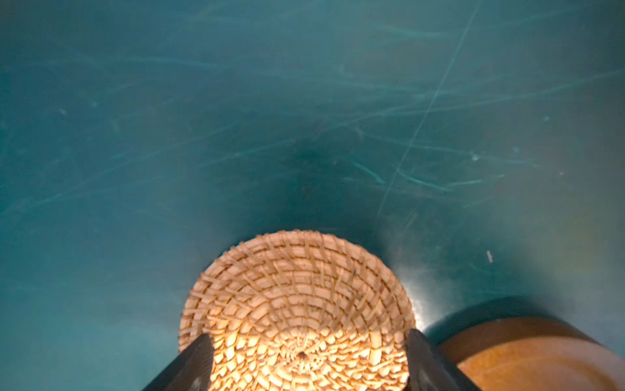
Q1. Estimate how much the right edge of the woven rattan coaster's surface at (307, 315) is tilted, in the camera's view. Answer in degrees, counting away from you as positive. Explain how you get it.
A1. Normal (right, down, forward): [-0.02, 0.14, -0.99]
Result: -3

